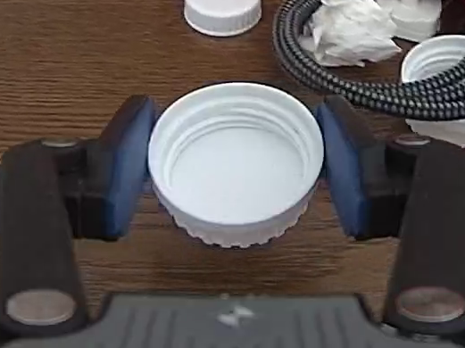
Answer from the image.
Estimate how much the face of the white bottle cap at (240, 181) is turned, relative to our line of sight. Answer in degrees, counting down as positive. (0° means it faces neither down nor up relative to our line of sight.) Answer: -34
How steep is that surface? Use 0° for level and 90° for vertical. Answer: 4°
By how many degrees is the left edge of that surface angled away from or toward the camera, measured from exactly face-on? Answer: Away from the camera by 3°
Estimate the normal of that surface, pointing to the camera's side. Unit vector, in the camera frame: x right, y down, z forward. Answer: [-0.05, -0.57, -0.82]
